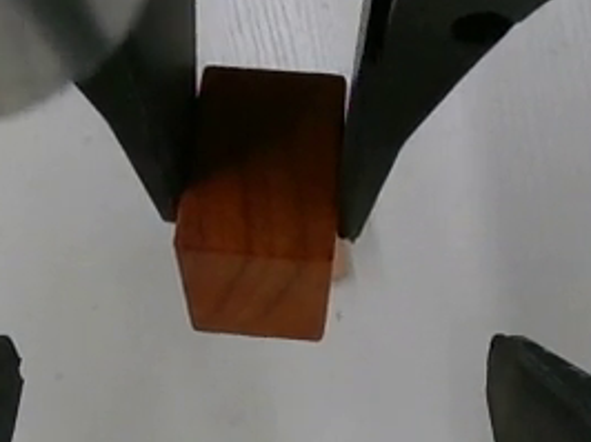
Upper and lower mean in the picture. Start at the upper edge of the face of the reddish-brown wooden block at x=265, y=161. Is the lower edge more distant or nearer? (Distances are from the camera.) nearer
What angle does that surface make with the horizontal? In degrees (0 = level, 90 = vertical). 29 deg
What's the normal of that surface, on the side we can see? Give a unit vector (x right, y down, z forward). x=0.00, y=-0.42, z=-0.91
